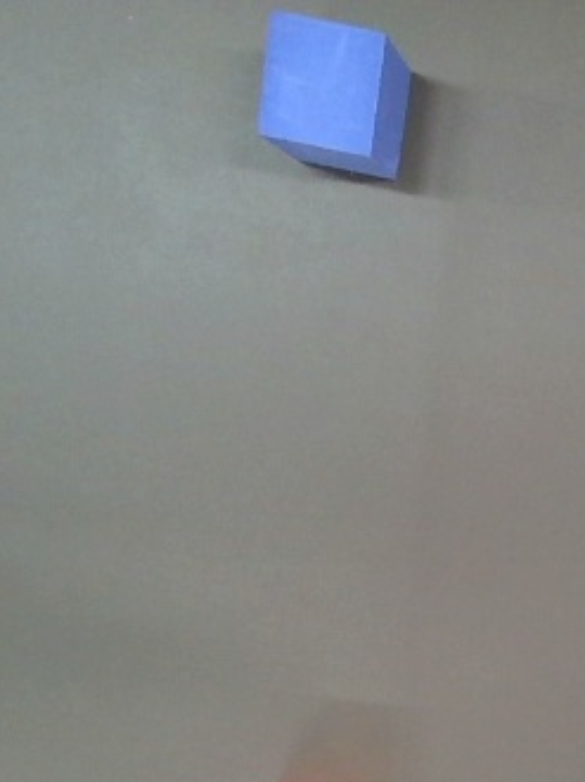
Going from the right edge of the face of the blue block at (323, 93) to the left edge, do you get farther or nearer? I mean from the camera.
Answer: Farther.
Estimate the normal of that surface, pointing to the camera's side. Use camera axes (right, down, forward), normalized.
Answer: [-0.31, 0.02, -0.95]
